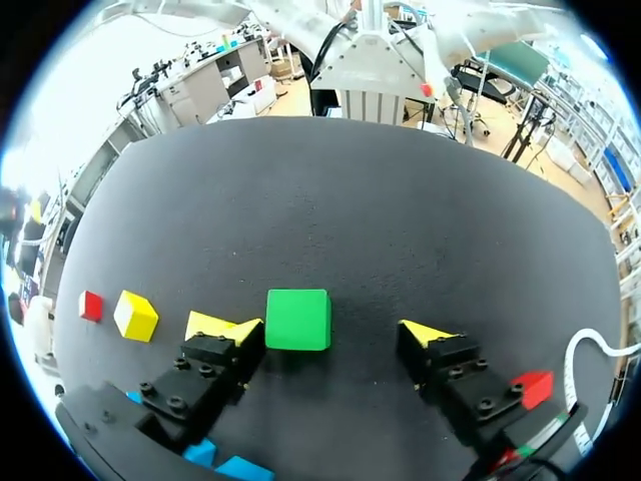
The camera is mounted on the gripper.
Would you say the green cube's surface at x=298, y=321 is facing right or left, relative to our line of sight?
Left
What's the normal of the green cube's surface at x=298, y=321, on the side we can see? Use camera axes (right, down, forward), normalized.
x=-0.13, y=-0.45, z=-0.89
